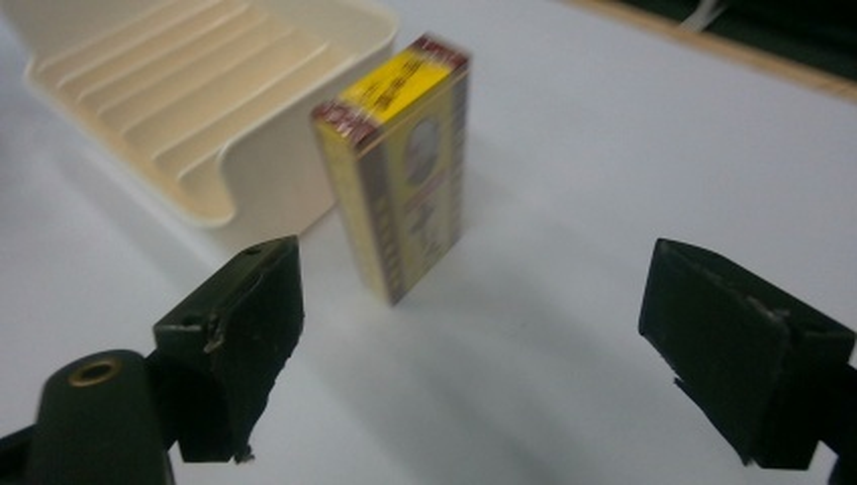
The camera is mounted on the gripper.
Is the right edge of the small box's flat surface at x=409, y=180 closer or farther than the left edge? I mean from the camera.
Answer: farther
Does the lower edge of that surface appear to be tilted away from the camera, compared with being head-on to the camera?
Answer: yes
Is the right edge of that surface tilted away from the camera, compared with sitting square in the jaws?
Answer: yes
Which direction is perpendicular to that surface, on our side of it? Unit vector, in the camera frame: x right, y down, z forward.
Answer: [0.73, 0.56, -0.39]
